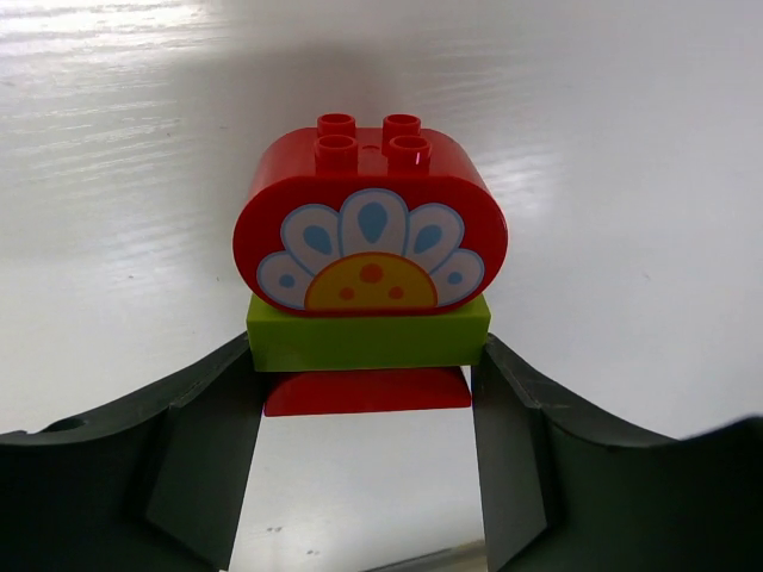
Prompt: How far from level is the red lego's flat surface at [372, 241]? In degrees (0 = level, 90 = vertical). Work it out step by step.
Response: Normal (right, down, forward): [0.05, 0.60, -0.80]
Up: [0.21, 0.57, -0.80]
Result: 9°

